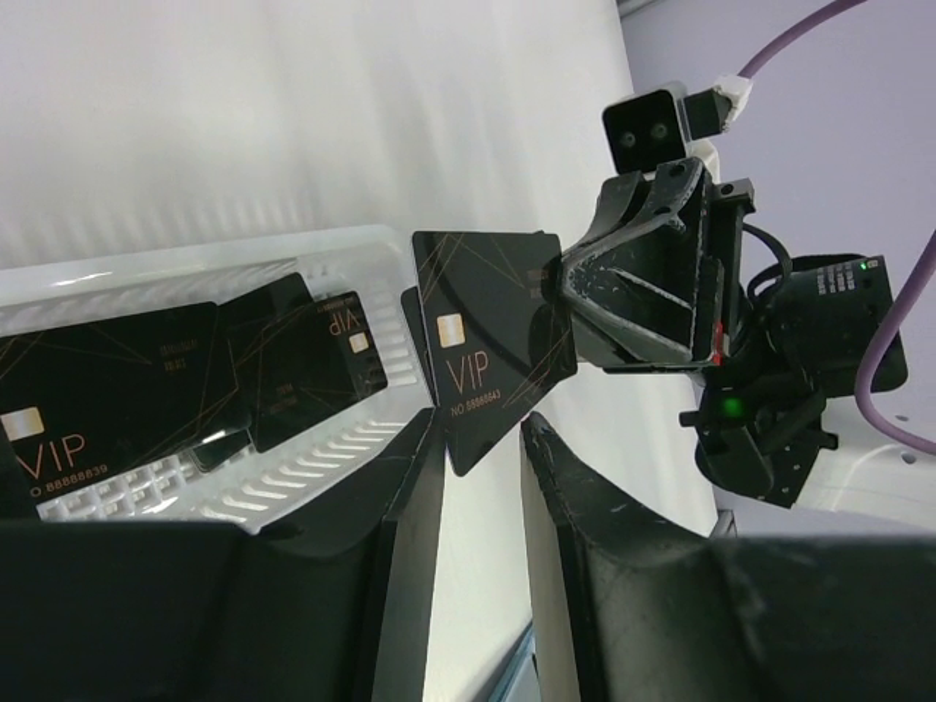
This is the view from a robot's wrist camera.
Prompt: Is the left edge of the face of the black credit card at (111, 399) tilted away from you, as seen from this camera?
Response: no

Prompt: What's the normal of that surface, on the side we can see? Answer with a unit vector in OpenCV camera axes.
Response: [0.78, -0.13, -0.62]

